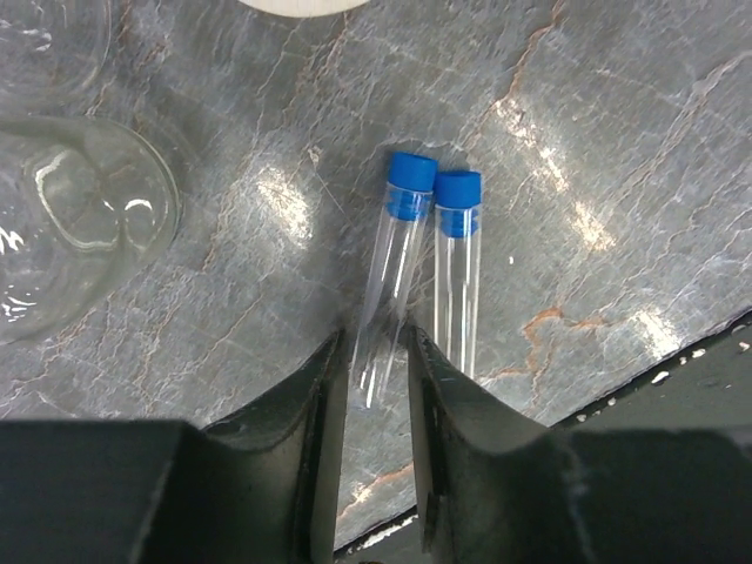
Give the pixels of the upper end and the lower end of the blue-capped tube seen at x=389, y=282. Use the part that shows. x=415, y=155 and x=363, y=408
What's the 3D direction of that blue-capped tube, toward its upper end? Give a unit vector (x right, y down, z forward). (0.17, -0.88, -0.45)
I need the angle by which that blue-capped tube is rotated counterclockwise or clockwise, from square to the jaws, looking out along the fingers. 11 deg clockwise.
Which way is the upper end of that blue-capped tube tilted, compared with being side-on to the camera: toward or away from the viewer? Toward the viewer.
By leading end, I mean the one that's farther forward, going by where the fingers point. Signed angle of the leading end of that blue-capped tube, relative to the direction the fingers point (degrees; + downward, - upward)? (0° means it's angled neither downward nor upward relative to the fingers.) -67
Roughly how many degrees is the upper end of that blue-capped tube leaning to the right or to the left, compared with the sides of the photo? 12 deg to the right.
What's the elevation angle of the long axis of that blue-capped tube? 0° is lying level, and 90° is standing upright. 6 deg.
